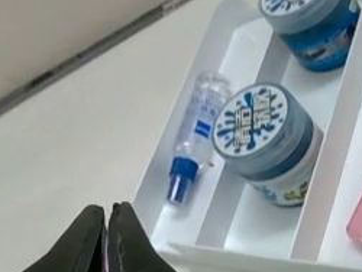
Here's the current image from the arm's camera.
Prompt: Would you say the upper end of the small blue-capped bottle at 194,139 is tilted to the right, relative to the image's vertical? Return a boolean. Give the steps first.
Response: Ends: upper 216,72; lower 173,204
Result: true

